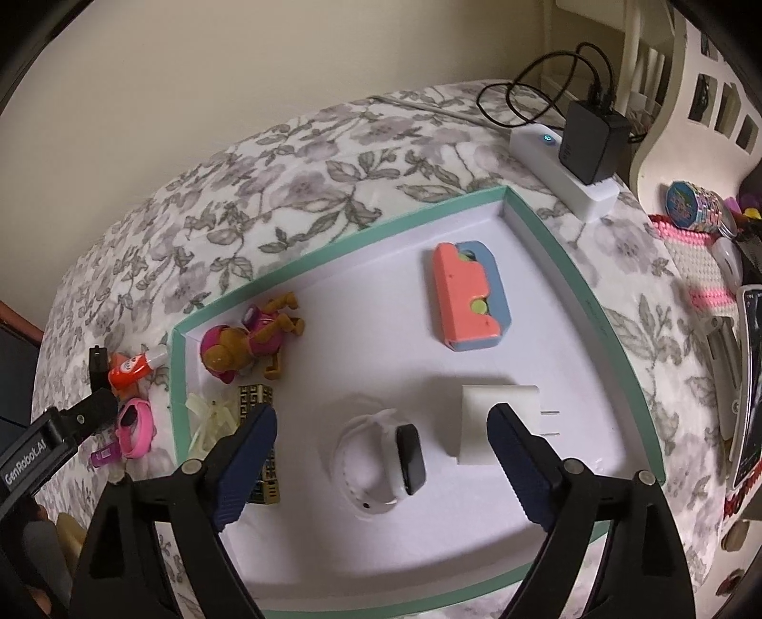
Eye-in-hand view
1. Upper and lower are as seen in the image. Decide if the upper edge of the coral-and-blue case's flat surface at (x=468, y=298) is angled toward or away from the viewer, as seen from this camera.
Away.
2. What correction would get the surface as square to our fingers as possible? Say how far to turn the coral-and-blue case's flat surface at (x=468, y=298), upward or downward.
Turn it down by 38°.
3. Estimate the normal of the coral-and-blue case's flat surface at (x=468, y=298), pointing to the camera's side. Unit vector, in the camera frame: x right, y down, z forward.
(-0.15, -0.45, -0.88)
